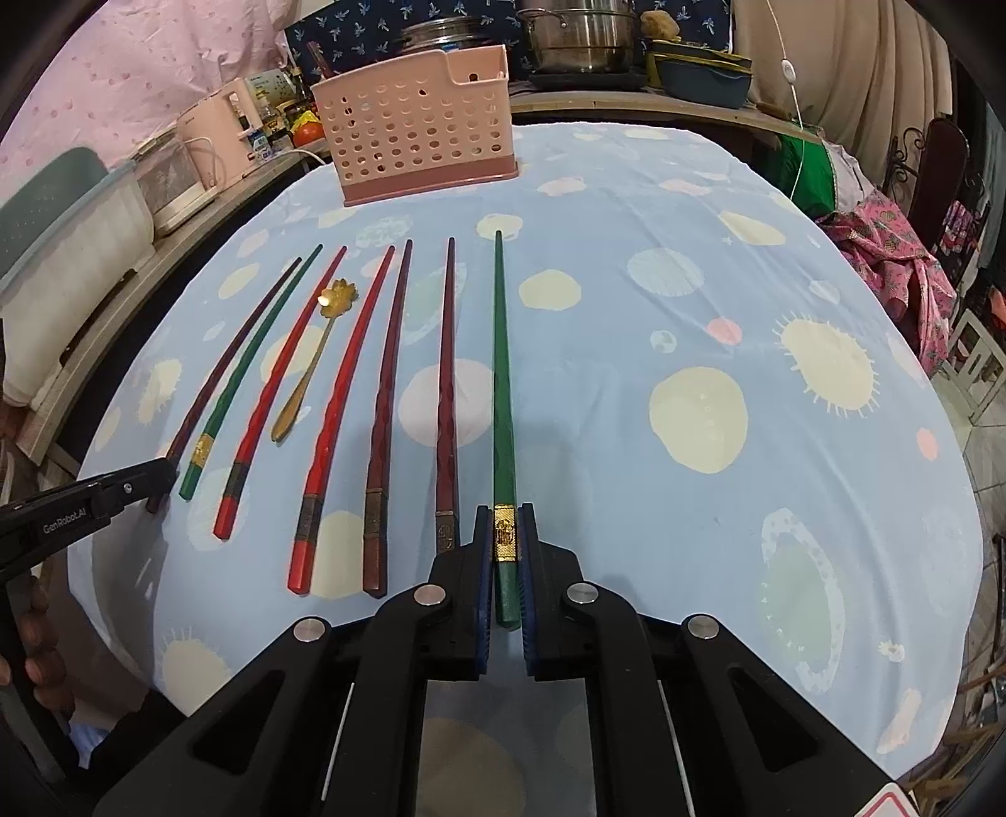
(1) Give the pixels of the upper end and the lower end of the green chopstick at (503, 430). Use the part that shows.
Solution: (498, 230) and (508, 630)
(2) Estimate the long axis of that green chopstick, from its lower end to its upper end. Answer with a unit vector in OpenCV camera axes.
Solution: (-0.02, -0.76, 0.65)
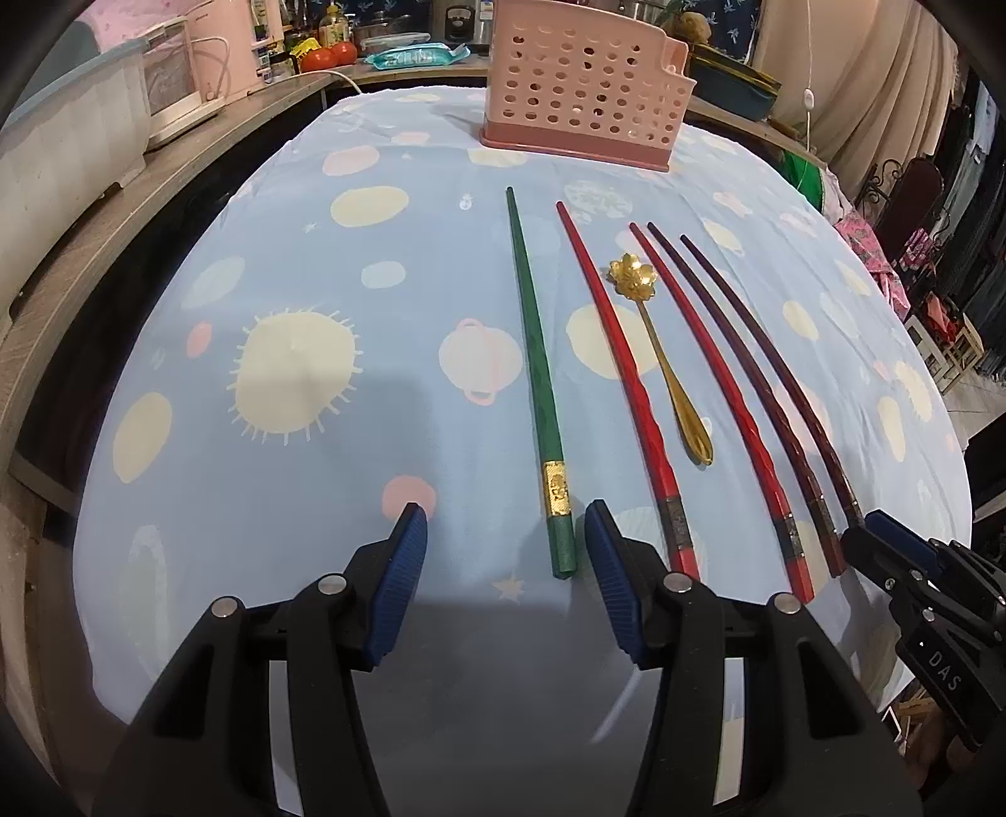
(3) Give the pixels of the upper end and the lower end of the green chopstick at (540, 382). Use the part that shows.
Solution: (508, 187) and (565, 578)
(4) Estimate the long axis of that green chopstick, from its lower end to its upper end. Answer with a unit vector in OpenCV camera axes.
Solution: (-0.07, -0.86, 0.51)
